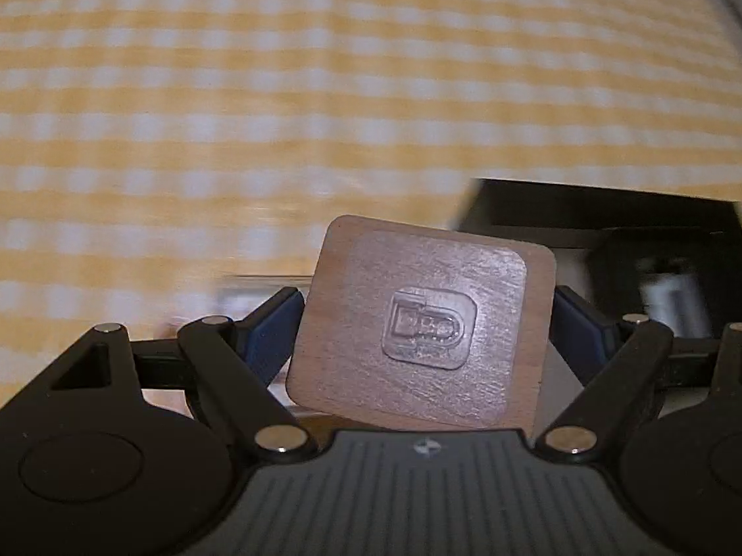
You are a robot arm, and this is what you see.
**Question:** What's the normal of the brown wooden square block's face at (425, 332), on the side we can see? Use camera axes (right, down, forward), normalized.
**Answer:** (-0.13, -0.31, -0.94)

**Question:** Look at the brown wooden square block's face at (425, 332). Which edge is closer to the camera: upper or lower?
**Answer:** lower

